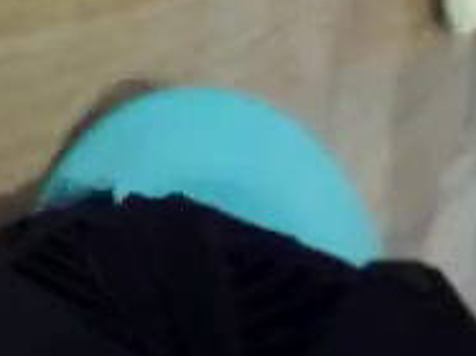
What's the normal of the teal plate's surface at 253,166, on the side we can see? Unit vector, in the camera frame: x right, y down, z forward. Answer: [0.71, 0.02, -0.71]
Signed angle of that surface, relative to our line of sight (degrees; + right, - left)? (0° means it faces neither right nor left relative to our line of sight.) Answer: 46
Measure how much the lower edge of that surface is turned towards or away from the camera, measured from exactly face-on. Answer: 0°
